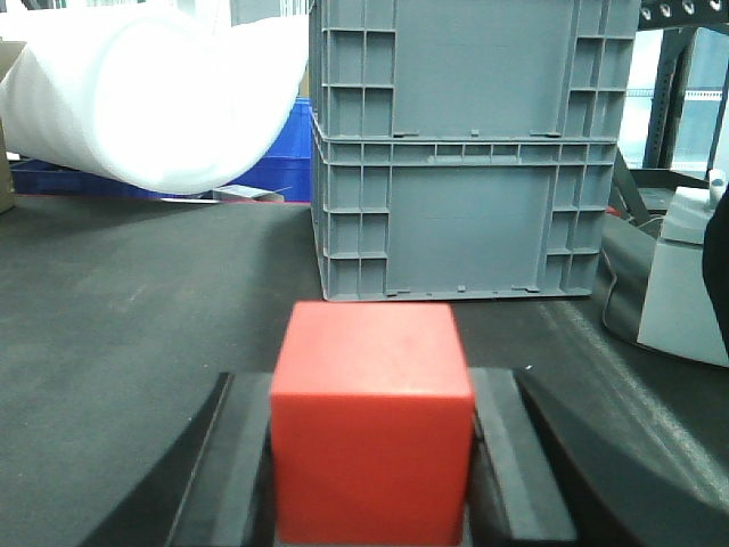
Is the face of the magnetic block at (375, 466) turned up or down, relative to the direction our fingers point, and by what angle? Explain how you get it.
Normal (right, down, forward): [0.00, 0.44, -0.90]
Fingers: [-0.01, -0.39, 0.92]
Result: Down by 3 deg
